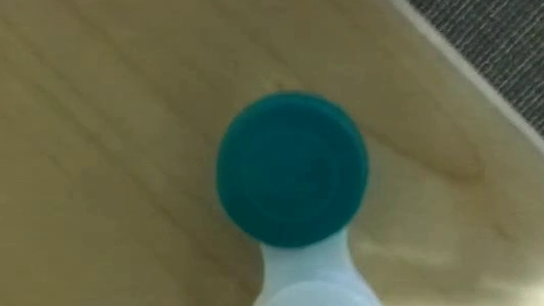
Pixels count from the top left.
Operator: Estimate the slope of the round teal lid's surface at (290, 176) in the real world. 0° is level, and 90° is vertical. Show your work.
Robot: Normal (right, down, forward): (-0.01, 0.14, -0.99)
Up: (-0.05, 0.15, -0.99)
Result: 2°.
